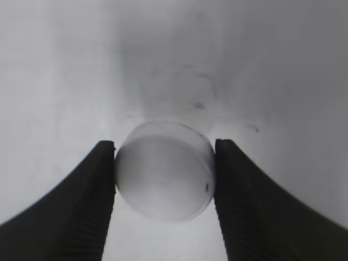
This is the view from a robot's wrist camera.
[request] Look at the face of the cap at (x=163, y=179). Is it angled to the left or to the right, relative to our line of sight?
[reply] to the left
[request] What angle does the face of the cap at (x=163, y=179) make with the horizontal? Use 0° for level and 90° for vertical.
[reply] 5 deg
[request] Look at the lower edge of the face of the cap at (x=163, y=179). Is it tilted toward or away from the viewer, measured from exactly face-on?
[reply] away from the viewer
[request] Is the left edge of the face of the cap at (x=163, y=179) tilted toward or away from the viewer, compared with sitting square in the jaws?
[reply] away from the viewer
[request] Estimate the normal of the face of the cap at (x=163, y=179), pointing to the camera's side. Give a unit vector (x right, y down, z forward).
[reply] (-0.14, 0.34, -0.93)
